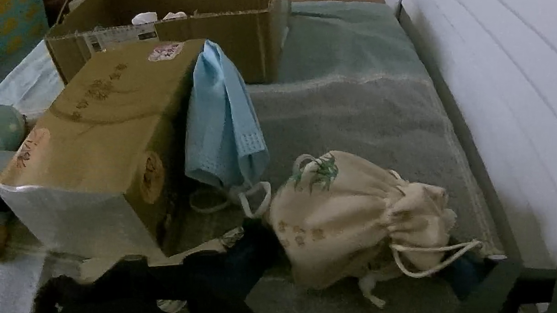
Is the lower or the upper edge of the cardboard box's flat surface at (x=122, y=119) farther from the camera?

upper

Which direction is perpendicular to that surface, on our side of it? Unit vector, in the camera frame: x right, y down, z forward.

x=-0.05, y=-0.69, z=-0.72

